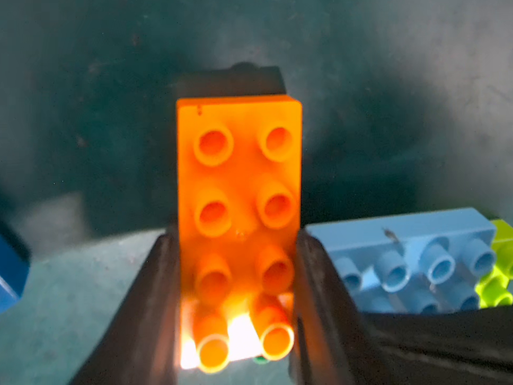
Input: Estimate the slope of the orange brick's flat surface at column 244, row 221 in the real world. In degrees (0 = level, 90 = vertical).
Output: 14°
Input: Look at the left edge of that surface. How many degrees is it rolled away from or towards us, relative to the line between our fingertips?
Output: Towards by 11°
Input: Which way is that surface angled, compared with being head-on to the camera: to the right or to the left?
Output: Right
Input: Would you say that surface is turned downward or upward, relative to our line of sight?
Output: Down
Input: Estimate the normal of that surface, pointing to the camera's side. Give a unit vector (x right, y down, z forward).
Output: x=0.22, y=0.39, z=-0.89
